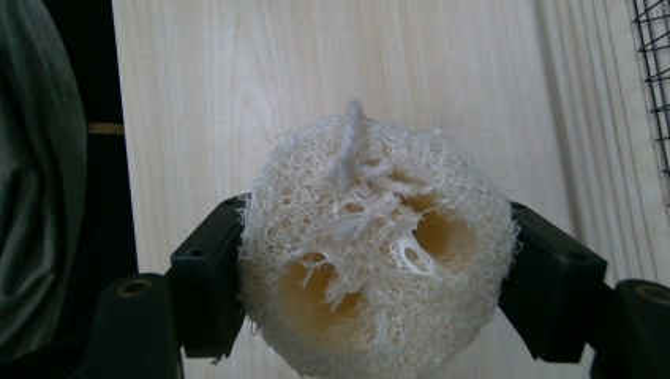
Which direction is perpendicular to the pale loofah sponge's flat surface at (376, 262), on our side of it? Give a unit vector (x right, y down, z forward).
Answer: (-0.05, 0.15, -0.99)
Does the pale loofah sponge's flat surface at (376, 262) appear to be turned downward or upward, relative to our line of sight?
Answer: downward
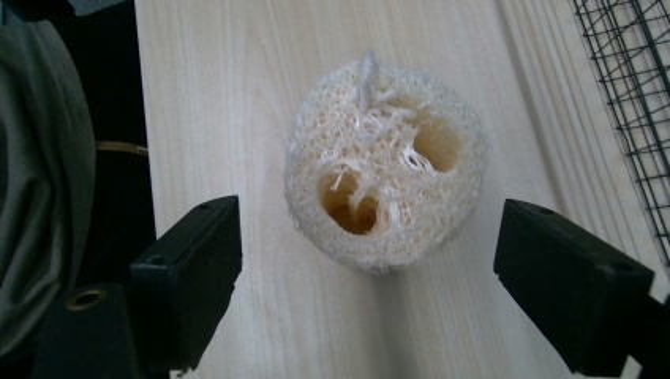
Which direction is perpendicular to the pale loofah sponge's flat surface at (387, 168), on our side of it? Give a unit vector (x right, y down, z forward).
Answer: (-0.04, -0.01, -1.00)
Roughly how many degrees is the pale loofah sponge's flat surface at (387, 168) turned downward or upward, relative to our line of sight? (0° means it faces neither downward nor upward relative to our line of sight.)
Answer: upward by 4 deg
